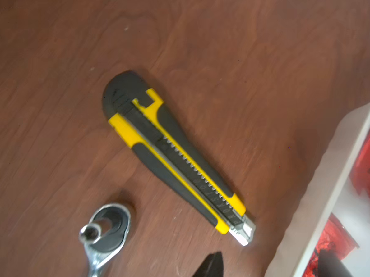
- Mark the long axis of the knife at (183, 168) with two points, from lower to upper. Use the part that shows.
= (251, 240) and (103, 83)
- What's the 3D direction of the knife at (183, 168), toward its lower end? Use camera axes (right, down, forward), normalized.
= x=0.66, y=0.75, z=-0.05
